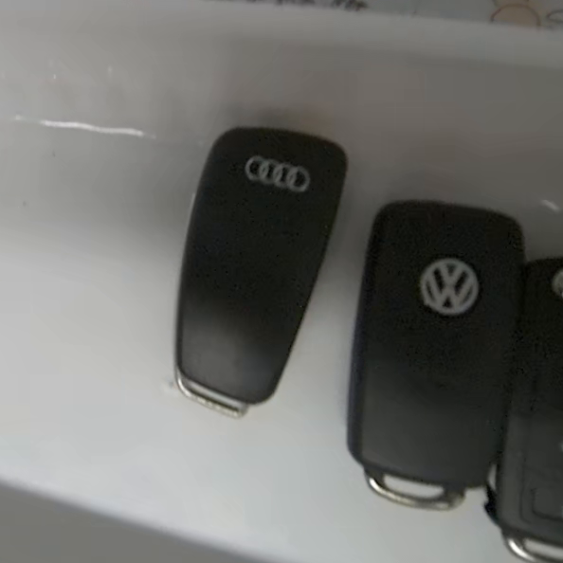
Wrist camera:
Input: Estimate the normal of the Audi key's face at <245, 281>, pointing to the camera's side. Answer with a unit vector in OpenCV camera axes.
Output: [0.07, 0.08, -0.99]
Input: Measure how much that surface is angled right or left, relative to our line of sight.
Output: right by 1 degree
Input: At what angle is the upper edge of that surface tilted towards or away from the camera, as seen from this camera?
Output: towards by 5 degrees
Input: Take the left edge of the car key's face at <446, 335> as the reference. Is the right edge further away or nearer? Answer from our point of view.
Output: further away
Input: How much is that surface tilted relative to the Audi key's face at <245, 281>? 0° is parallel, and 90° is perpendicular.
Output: 2 degrees
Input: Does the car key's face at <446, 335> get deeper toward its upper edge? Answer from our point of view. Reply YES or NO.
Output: NO
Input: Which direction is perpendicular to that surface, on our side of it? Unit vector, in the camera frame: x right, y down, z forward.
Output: [0.10, 0.10, -0.99]
